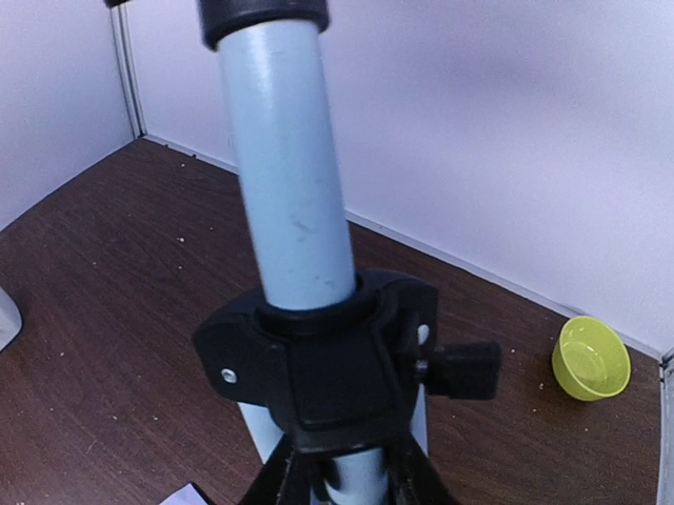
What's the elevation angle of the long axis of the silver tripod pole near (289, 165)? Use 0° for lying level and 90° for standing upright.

61 degrees

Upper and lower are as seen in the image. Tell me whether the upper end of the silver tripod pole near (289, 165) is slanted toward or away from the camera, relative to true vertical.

Away

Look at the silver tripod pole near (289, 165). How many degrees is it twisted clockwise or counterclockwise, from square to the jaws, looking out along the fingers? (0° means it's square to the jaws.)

6 degrees counterclockwise

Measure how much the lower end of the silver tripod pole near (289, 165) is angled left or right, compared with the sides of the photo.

9 degrees right

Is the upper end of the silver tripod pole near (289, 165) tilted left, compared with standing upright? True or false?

True

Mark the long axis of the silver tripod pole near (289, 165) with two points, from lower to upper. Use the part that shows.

(314, 309) and (268, 21)

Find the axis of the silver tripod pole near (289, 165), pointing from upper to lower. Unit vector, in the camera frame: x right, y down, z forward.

(0.14, 0.94, 0.32)

